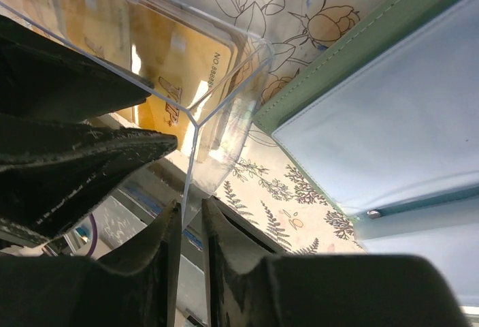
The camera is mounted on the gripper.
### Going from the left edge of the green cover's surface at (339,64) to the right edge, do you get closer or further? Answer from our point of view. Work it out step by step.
Normal (right, down, forward): [-0.49, 0.61, -0.62]
Result: Closer.

